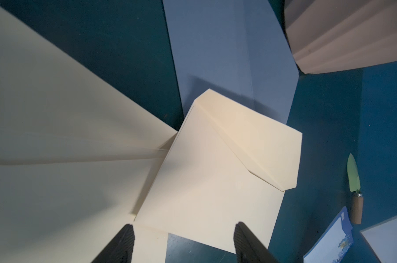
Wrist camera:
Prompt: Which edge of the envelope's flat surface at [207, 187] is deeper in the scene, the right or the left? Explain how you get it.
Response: Normal (right, down, forward): (0.56, 0.04, -0.83)
Result: Right

